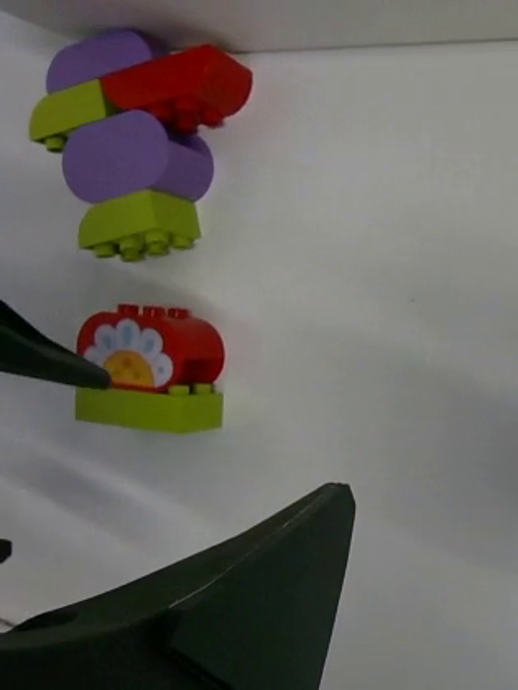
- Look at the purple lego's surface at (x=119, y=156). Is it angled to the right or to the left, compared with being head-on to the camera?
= Left
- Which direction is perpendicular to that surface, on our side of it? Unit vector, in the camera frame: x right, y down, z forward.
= (-0.58, 0.01, -0.82)
